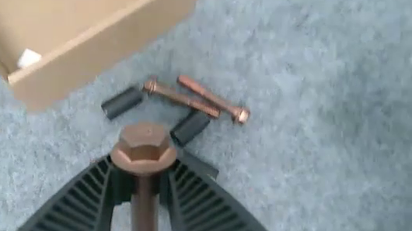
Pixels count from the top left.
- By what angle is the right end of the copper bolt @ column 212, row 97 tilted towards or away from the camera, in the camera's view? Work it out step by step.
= Ends: right column 247, row 119; left column 178, row 76
Axis, left to right (right, down, forward): [0.83, 0.54, -0.15]
Result: 9 degrees towards.
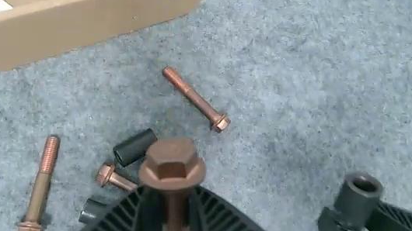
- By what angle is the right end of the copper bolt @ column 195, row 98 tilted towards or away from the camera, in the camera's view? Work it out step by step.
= Ends: right column 225, row 128; left column 164, row 68
Axis, left to right (right, down, forward): [0.71, 0.70, -0.09]
Result: 8 degrees towards.
